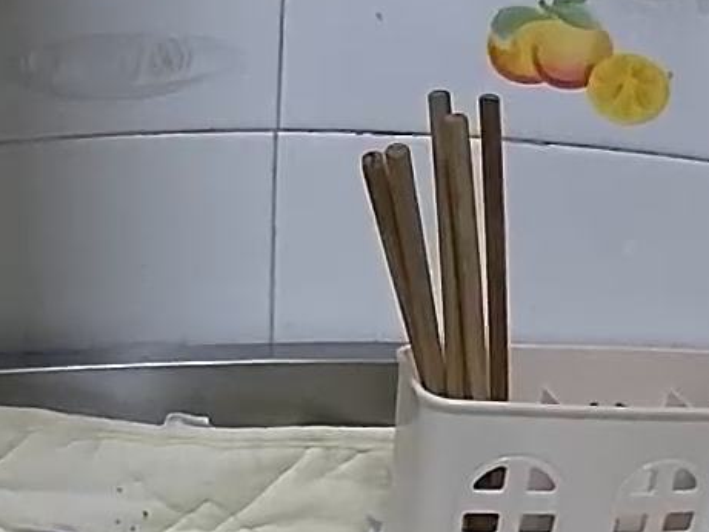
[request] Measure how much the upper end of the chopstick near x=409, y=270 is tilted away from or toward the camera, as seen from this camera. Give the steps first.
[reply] Ends: upper x=382, y=149; lower x=435, y=391
Axis, lower to upper (right, down, forward): x=-0.21, y=-0.83, z=-0.52
Result: 33 deg toward
